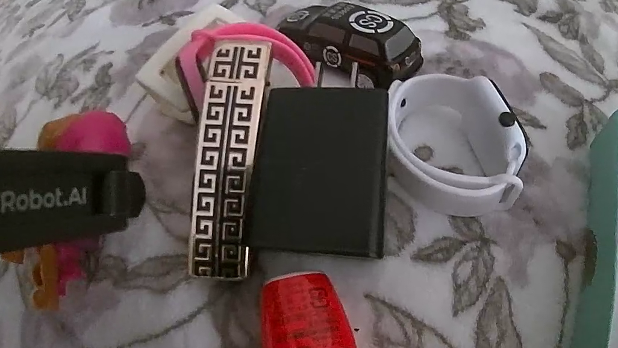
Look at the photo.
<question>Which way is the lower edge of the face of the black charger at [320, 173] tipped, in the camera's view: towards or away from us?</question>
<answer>towards us</answer>
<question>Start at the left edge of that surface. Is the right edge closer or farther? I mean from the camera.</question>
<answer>closer</answer>
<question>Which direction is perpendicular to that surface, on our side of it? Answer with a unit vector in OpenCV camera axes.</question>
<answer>x=-0.20, y=-0.29, z=-0.94</answer>
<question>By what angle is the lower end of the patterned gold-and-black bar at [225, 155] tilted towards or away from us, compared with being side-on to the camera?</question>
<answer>7 deg towards us</answer>
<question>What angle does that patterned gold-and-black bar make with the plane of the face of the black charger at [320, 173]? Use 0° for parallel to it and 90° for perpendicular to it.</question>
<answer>11 deg</answer>
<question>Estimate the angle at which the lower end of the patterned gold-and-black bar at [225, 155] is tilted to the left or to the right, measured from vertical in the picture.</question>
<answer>7 deg to the left</answer>
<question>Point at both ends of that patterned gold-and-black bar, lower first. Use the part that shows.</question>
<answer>[214, 279] and [246, 33]</answer>
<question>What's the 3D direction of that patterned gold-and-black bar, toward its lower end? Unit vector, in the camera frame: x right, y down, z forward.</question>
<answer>x=-0.11, y=0.99, z=-0.08</answer>
